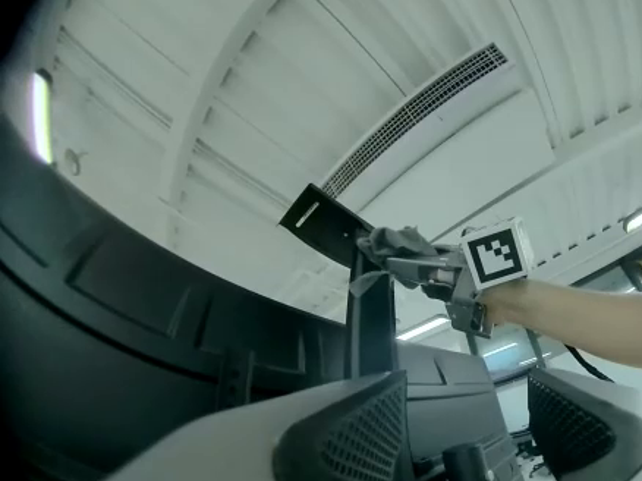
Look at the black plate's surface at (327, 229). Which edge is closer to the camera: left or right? right
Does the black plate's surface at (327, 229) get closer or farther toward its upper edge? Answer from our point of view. closer
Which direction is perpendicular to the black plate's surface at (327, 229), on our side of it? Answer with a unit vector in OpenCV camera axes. x=-0.31, y=0.71, z=-0.63
